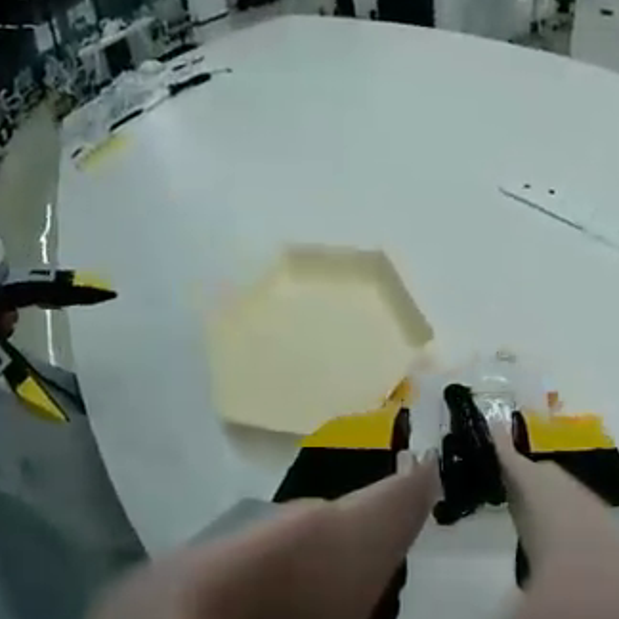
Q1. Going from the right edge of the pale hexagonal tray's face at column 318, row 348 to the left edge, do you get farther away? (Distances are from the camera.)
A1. Yes

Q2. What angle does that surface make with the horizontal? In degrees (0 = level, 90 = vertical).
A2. 0°

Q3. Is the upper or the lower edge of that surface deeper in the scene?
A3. Upper

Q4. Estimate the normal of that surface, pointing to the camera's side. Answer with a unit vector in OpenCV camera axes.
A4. x=-0.27, y=-0.60, z=-0.75

